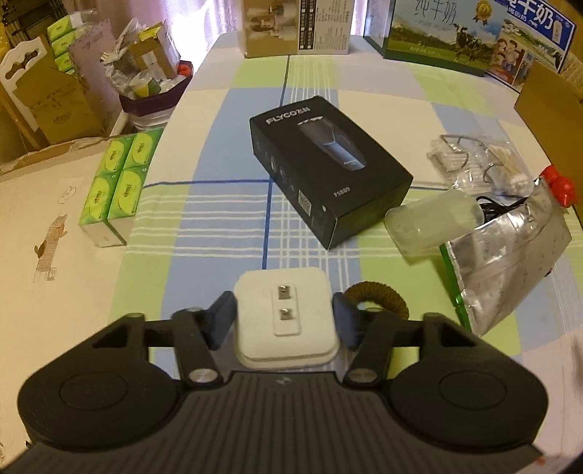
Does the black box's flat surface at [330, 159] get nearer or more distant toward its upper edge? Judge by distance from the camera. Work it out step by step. Normal (right, down, forward): [0.02, -0.48, -0.88]
Result: more distant
